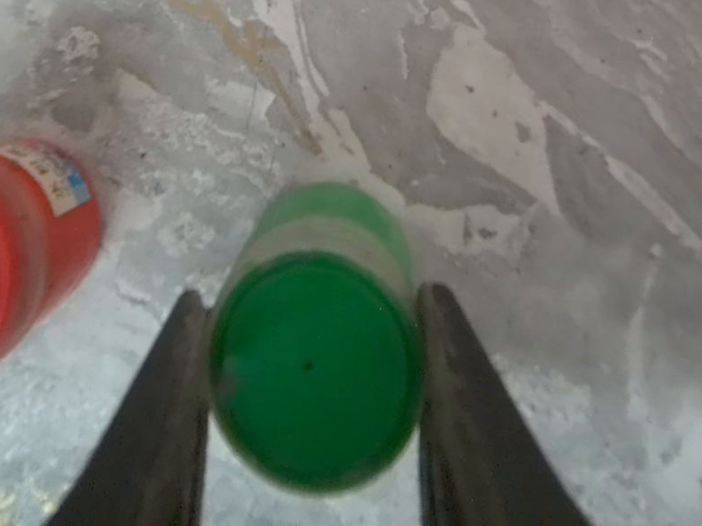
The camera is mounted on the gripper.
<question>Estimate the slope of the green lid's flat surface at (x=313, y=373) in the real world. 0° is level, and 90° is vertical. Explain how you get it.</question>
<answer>Normal (right, down, forward): [-0.03, 0.26, -0.96]
Up: [-0.03, 0.28, -0.96]
Result: 1°</answer>
